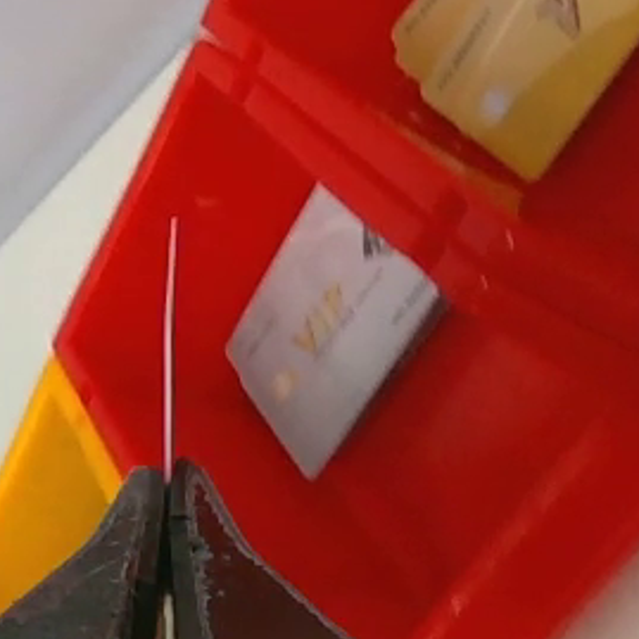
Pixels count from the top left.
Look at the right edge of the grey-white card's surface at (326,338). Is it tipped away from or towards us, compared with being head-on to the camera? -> Towards us.
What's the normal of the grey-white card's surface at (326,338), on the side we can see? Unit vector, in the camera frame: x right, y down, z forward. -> x=-0.72, y=-0.13, z=-0.69
